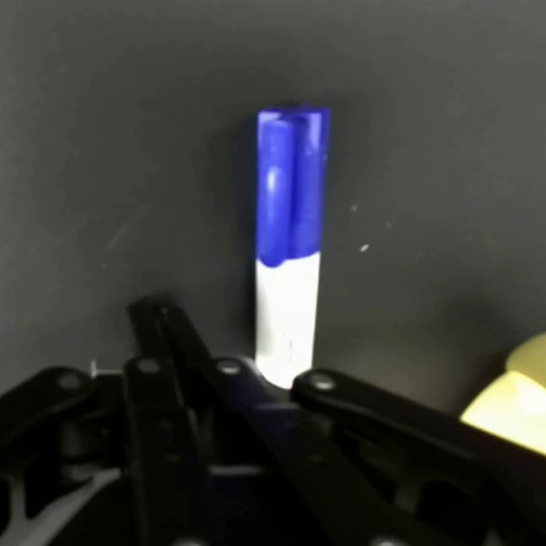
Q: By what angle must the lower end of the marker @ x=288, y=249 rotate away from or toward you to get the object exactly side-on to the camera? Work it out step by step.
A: Ends: lower x=282, y=387; upper x=294, y=107
Axis, upper to lower (right, down, forward): [-0.02, 0.85, 0.52]
Result: turn it toward me by 31°
